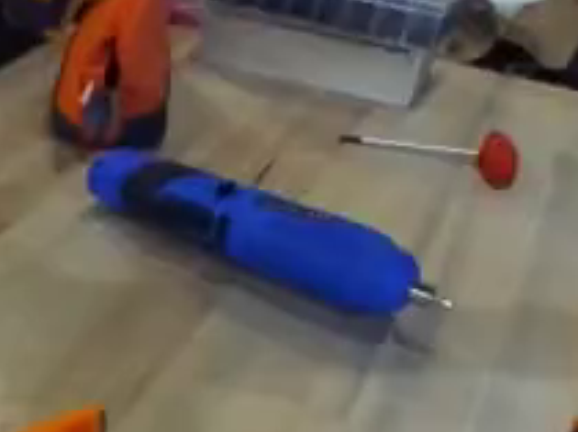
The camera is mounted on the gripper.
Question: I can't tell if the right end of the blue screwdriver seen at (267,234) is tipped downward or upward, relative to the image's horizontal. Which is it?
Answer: downward

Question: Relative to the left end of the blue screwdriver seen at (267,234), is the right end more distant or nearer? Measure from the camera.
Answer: nearer

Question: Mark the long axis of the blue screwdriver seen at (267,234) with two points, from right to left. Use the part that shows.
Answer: (450,305) and (90,165)

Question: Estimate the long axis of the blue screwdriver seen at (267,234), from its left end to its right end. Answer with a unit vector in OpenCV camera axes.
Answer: [0.86, 0.34, -0.38]

